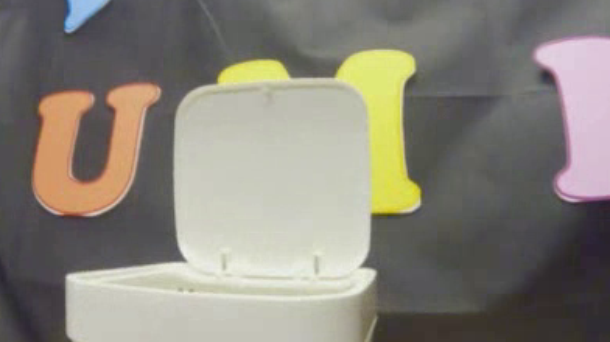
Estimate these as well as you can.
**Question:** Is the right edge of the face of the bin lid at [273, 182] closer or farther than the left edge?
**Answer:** Closer.

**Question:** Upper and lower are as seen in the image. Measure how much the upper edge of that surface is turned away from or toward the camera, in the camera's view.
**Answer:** 0°.

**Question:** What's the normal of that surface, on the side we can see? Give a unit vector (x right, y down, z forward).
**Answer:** (-0.22, -0.03, -0.97)

